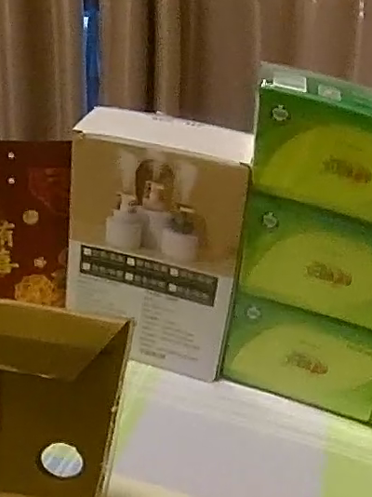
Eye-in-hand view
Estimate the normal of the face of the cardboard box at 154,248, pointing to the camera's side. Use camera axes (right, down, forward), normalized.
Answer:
x=-0.17, y=0.31, z=-0.93
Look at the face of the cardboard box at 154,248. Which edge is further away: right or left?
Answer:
left
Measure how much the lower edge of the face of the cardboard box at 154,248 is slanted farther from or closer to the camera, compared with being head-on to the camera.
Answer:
19° farther
